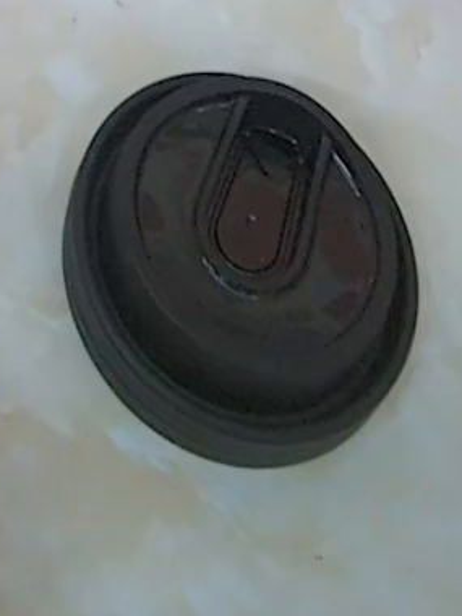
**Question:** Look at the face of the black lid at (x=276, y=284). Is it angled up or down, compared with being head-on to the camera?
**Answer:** up

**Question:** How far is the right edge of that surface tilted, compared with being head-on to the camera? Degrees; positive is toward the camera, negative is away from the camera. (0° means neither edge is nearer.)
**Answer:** -15

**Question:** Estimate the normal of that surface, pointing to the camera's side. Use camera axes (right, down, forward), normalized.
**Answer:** x=0.21, y=-0.35, z=-0.91

